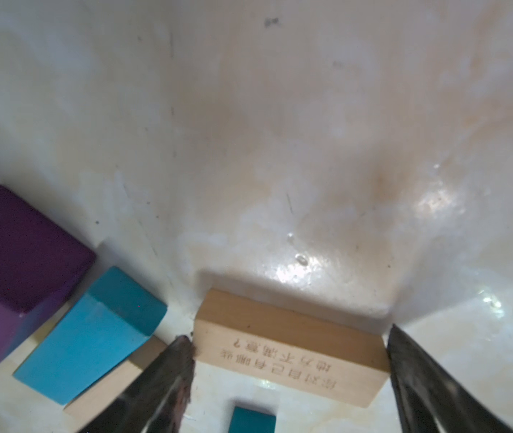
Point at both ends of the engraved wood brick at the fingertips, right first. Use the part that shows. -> (389, 382) and (194, 319)
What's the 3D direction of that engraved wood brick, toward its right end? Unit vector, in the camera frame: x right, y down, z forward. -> [0.95, 0.29, -0.14]
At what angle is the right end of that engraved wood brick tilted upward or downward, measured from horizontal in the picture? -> down by 18°
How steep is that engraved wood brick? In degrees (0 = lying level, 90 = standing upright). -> 1°
